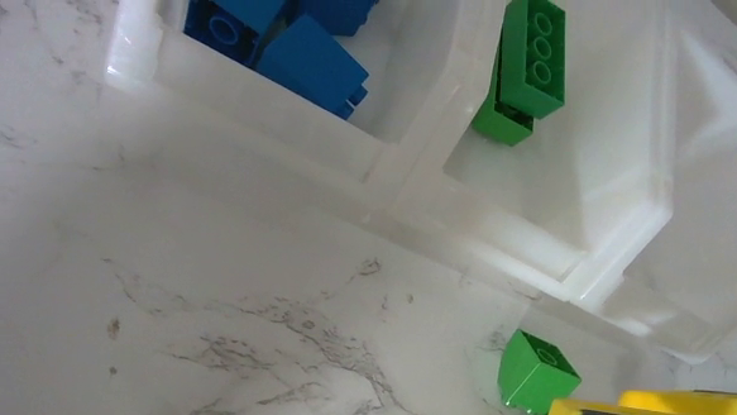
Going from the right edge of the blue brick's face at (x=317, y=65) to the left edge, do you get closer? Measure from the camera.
Yep.
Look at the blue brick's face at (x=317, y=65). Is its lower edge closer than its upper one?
Yep.
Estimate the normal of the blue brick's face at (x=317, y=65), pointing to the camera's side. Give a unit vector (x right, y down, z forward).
x=0.38, y=-0.30, z=-0.88
